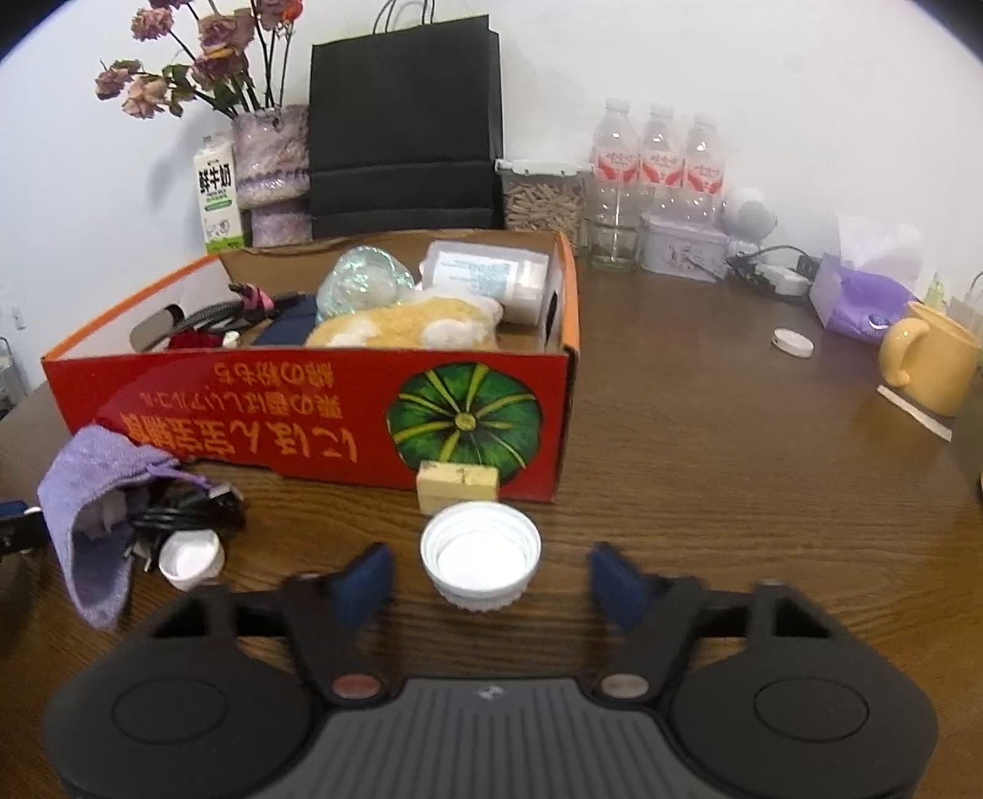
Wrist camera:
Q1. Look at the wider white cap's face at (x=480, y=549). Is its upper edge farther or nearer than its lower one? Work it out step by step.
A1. Normal (right, down, forward): [-0.04, -0.80, -0.60]
Result: Farther

